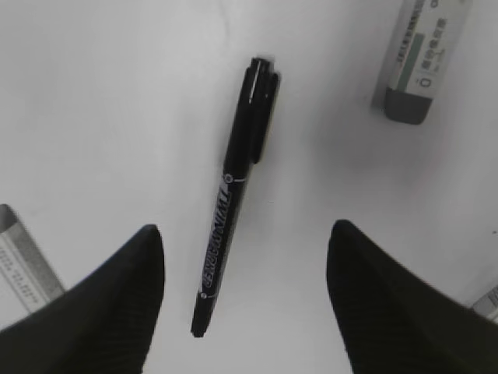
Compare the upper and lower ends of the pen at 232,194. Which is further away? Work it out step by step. Ends: upper 265,59; lower 196,337
Axis, lower to upper (right, down, forward): x=0.24, y=-0.88, z=-0.40
Result: lower
